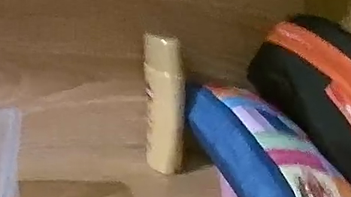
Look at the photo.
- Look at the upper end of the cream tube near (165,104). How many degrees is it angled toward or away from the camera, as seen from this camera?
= 19° toward
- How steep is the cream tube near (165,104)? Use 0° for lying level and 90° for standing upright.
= 89°
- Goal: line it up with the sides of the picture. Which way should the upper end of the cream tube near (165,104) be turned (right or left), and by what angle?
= turn it 1° right
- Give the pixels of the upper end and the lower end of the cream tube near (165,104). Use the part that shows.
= (162,34) and (163,174)
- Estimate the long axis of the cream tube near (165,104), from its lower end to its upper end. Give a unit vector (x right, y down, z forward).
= (0.07, -0.95, -0.30)
